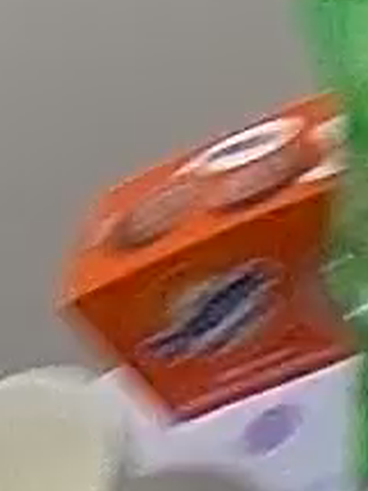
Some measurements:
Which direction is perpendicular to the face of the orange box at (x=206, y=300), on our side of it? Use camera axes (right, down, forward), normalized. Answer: (-0.17, 0.63, -0.76)
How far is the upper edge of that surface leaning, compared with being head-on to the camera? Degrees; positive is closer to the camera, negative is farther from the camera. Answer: 42
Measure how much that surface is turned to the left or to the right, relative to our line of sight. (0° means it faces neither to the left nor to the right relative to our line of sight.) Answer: Left by 11 degrees
